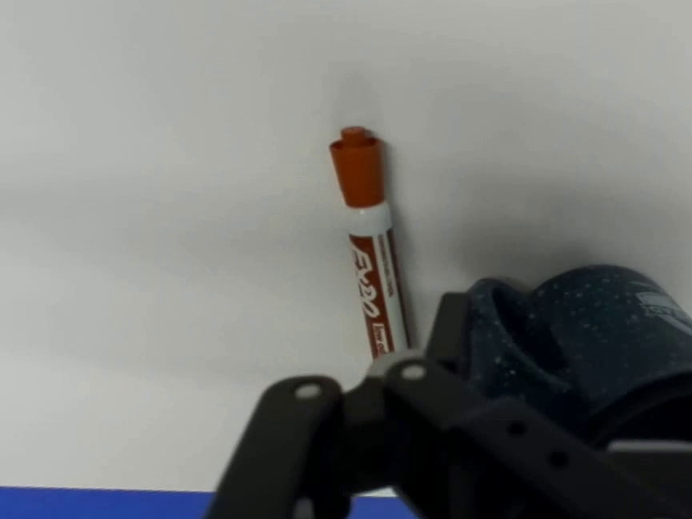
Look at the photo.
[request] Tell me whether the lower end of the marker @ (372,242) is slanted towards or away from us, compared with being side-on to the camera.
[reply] Away.
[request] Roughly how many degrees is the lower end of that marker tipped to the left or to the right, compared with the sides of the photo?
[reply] Right by 10 degrees.
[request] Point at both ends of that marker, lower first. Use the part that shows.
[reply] (391,355) and (353,126)
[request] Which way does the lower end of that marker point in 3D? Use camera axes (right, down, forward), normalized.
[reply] [0.17, 0.90, 0.40]
